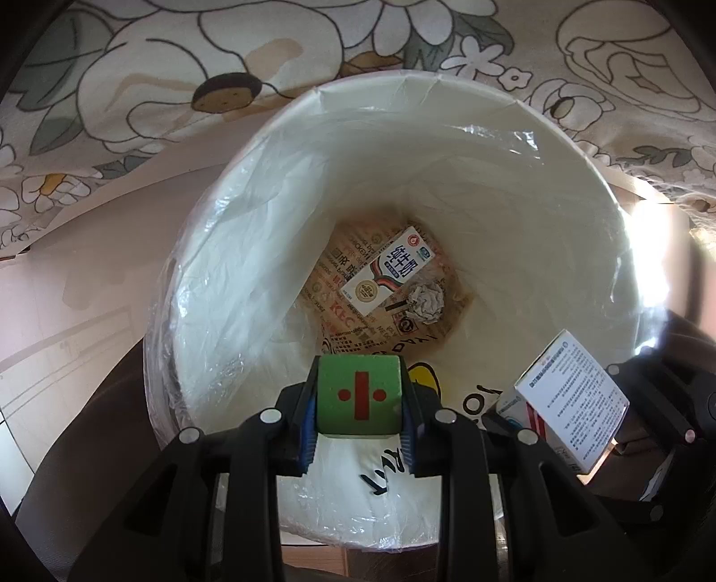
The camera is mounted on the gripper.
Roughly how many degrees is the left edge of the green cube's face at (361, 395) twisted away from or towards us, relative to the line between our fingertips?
2° away from us.
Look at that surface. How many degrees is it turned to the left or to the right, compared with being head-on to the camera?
1° to the left.
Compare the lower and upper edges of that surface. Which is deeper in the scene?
The upper edge.
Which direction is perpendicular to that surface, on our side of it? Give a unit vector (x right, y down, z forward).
x=-0.03, y=-0.53, z=-0.85
